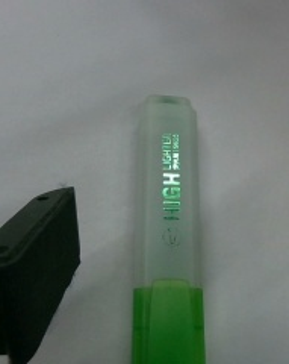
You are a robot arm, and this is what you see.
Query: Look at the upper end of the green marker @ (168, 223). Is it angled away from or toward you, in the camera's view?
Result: Away
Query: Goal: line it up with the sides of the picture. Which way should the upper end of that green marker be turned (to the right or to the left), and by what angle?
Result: 0°
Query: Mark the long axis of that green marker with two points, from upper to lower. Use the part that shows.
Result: (168, 96) and (167, 363)
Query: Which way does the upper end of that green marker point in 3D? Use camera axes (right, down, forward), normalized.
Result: [0.03, -0.91, 0.41]
